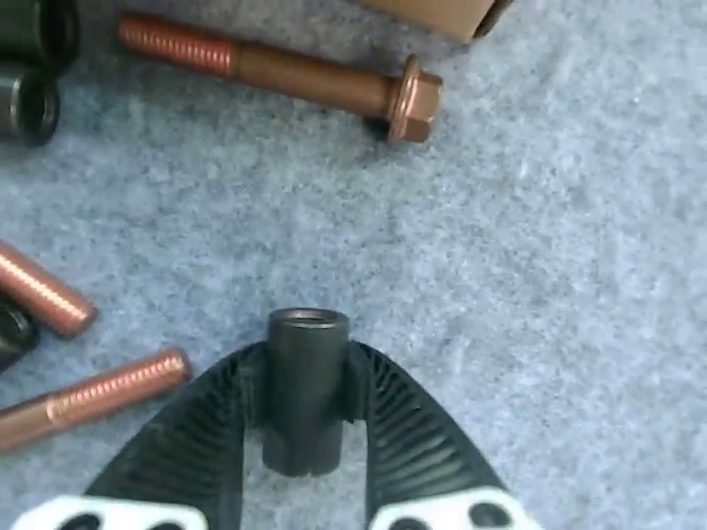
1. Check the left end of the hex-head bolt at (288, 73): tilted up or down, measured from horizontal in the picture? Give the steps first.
Ends: left (119, 28); right (437, 112)
Result: up
